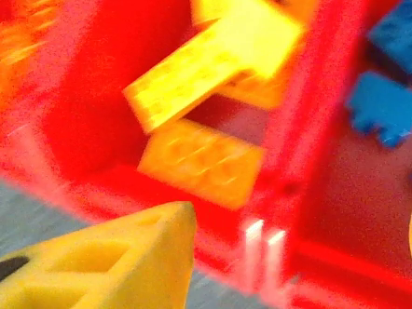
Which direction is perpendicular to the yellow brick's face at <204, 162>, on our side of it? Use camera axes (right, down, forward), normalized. (-0.38, -0.06, -0.92)
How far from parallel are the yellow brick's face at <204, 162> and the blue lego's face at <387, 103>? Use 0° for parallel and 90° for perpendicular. 4°.
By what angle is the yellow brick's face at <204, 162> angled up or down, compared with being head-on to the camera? 3° up.
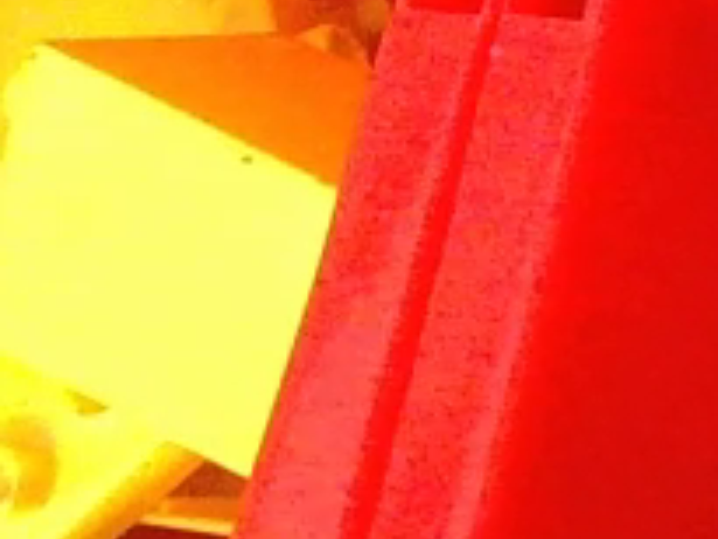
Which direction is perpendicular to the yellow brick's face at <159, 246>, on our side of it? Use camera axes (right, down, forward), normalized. (-0.60, 0.18, -0.78)
